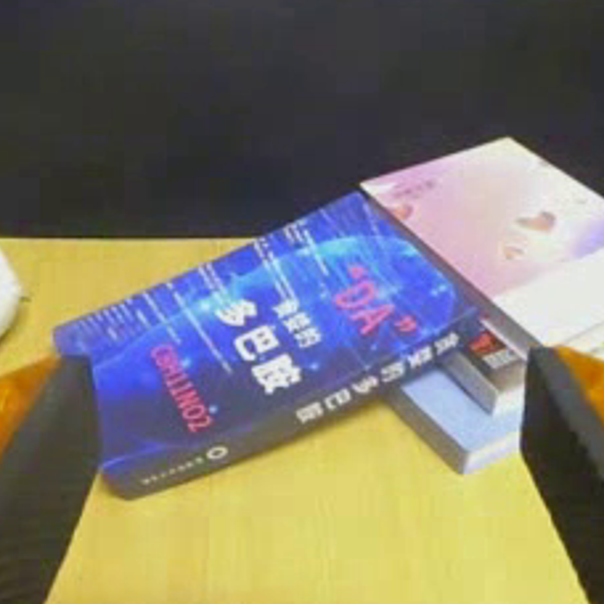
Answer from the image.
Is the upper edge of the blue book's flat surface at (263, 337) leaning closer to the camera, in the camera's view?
nope

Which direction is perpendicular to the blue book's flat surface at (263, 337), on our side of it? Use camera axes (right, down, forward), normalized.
x=-0.26, y=-0.62, z=-0.74

